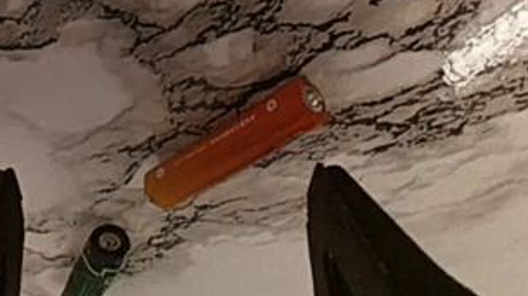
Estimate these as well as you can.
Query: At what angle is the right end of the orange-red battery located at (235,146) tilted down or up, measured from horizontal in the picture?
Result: 31° up
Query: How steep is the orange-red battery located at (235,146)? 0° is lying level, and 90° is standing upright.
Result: 1°
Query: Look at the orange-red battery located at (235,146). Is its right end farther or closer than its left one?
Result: closer
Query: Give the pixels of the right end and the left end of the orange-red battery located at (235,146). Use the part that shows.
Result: (319,92) and (148,196)
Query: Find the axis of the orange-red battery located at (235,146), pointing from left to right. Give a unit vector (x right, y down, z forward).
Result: (0.75, -0.46, -0.48)
